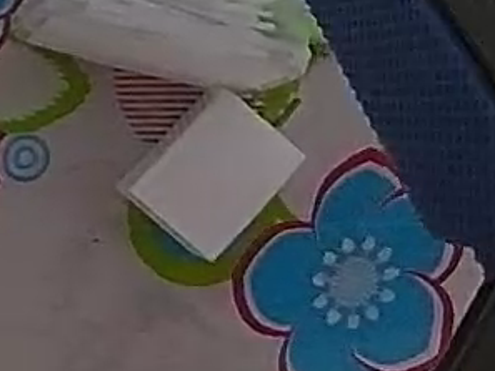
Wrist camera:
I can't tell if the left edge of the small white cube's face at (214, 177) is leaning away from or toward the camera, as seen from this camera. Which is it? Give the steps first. Normal (right, down, forward): [0.30, 0.02, -0.95]
Result: toward the camera
